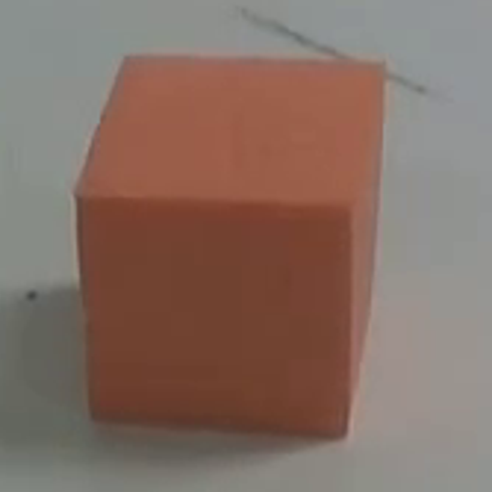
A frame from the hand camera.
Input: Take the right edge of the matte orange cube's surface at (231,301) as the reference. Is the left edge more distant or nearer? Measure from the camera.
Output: More distant
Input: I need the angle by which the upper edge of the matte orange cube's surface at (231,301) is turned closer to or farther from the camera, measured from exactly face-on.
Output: Closer to the camera by 35 degrees
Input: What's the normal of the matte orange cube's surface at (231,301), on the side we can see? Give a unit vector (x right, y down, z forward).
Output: x=-0.15, y=0.56, z=-0.82
